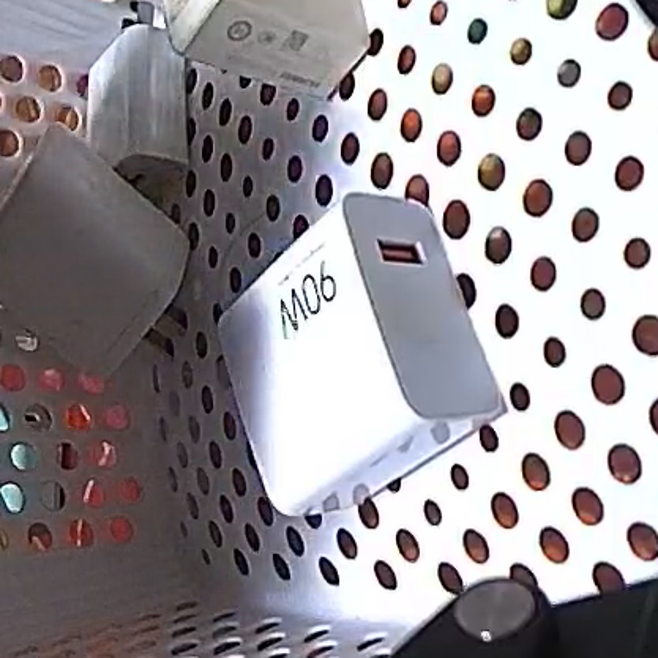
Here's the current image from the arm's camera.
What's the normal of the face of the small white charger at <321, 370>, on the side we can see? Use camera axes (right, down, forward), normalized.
[-0.77, 0.04, -0.64]
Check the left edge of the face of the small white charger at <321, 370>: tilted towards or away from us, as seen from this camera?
away from us
